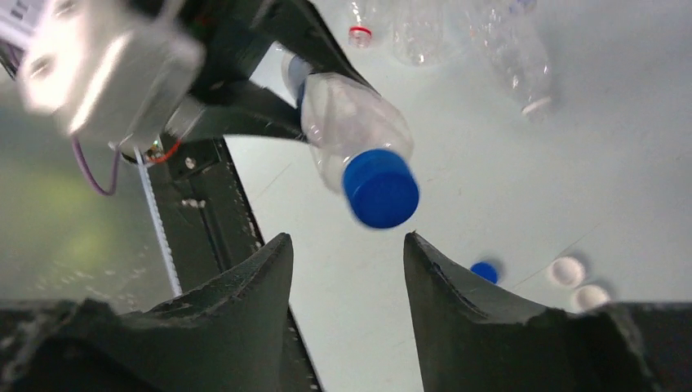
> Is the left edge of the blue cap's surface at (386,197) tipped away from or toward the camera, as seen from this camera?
toward
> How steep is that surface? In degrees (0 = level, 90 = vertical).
42 degrees
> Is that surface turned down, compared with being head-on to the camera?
yes
